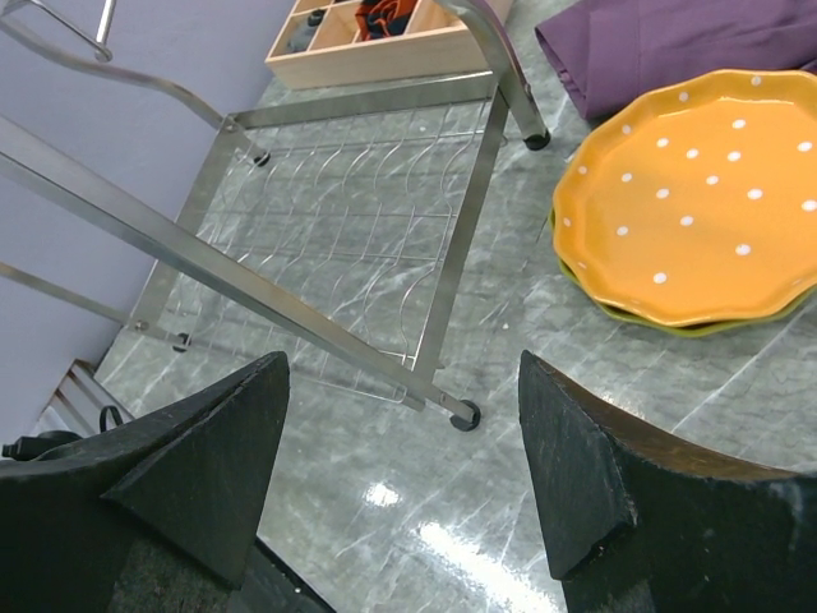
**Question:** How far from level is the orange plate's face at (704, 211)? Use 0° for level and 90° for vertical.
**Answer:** 5 deg

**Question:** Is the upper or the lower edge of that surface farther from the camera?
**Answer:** Upper

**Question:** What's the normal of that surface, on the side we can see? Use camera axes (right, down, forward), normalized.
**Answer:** [-0.56, -0.37, -0.74]

